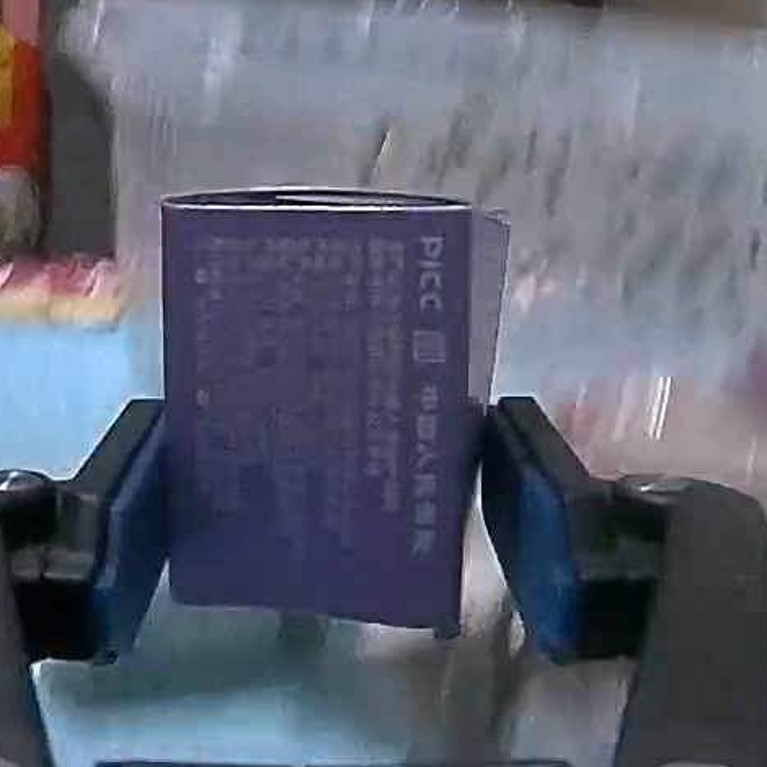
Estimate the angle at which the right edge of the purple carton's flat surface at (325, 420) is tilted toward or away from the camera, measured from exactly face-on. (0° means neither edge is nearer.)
toward by 7 degrees

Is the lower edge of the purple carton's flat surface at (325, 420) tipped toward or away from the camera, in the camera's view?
away

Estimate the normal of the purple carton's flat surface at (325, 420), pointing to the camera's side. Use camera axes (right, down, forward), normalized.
x=-0.08, y=0.18, z=-0.98

